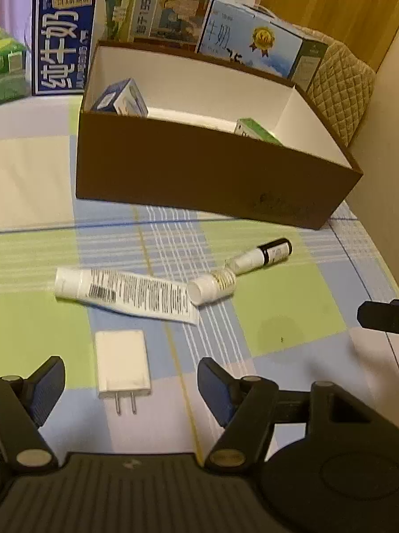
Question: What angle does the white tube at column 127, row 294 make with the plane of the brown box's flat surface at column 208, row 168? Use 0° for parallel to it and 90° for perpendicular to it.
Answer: 2°

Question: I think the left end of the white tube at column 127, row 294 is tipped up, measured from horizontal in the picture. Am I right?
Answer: yes

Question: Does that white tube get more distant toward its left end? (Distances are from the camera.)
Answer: no

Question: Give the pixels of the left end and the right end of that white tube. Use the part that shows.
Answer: column 54, row 280 and column 201, row 307

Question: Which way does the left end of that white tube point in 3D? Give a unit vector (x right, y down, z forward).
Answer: [-0.87, -0.20, -0.45]

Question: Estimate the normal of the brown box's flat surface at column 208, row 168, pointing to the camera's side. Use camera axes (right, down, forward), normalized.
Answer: [0.11, 0.84, -0.53]

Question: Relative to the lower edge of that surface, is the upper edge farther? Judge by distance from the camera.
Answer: no

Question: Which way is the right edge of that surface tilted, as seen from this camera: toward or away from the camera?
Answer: away

